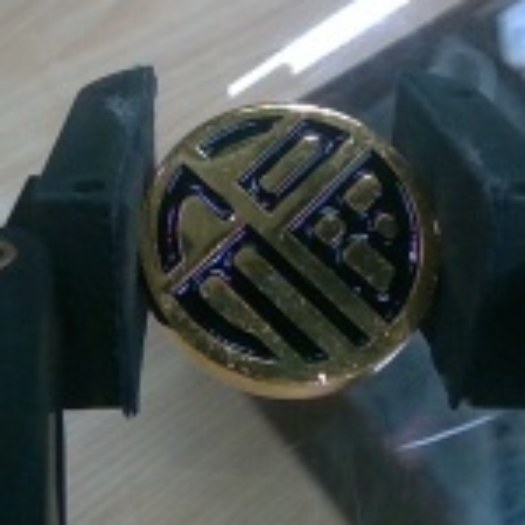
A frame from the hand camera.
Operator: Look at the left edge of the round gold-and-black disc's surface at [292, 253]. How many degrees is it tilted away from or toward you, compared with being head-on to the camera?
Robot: 5 deg toward
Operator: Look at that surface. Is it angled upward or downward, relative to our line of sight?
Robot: up
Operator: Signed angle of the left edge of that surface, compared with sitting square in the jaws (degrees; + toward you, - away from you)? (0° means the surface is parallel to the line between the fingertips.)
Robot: -2
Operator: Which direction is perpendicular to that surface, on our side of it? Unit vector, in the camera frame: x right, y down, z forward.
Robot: (0.05, -0.24, -0.97)
